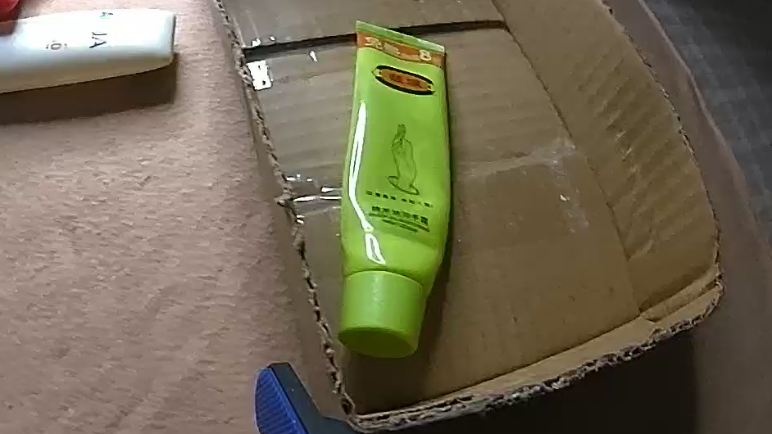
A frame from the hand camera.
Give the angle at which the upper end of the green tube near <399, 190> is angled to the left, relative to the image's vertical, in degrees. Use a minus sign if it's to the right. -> -4
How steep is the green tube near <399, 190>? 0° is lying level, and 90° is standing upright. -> 11 degrees
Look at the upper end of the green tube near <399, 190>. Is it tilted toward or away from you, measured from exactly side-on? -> away
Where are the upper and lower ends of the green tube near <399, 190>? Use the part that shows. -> <402, 22> and <376, 356>
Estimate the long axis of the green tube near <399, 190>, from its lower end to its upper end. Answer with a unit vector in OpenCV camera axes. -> x=0.10, y=-0.80, z=0.59
